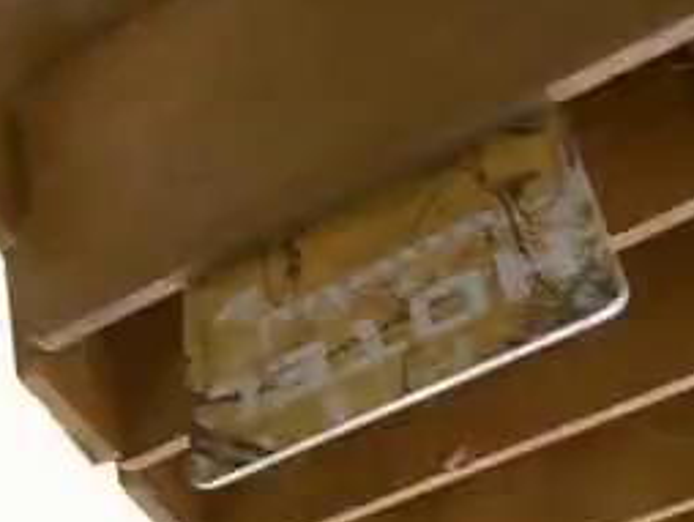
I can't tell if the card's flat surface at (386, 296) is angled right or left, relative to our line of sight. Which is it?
Left
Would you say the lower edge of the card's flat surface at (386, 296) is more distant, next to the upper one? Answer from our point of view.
No
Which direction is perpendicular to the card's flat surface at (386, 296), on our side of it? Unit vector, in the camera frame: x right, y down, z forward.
x=-0.45, y=-0.67, z=-0.59
